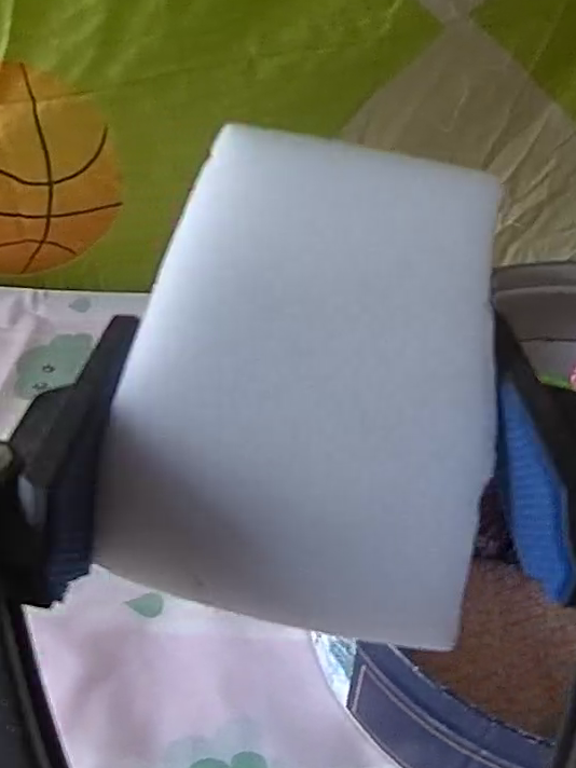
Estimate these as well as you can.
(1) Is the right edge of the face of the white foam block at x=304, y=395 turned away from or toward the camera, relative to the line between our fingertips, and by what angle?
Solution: Away by 1 degree
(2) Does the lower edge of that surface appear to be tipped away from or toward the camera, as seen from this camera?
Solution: Toward
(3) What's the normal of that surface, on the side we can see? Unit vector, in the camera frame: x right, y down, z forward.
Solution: (0.02, -0.36, -0.93)
